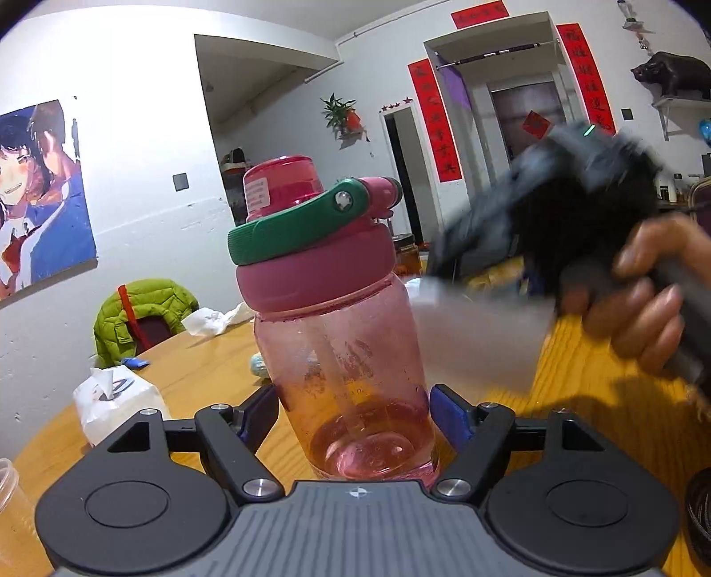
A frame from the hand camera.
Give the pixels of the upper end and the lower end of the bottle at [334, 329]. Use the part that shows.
[289, 155] and [386, 499]
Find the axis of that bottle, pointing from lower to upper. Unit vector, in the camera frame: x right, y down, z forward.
(-0.24, -0.95, -0.21)
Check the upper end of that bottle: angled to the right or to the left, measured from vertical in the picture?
Left
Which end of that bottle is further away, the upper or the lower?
The lower end
